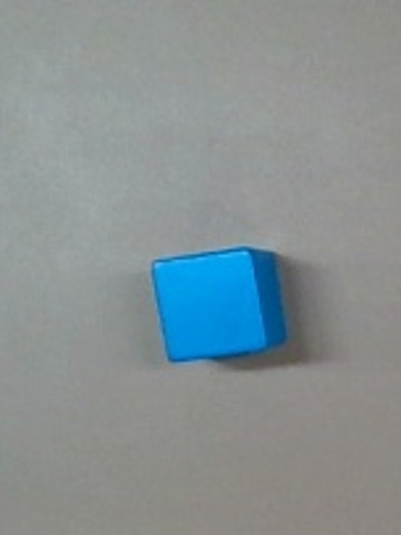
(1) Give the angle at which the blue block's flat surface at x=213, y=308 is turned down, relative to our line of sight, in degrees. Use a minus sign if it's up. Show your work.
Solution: Normal (right, down, forward): x=-0.26, y=-0.05, z=-0.97
Result: -1
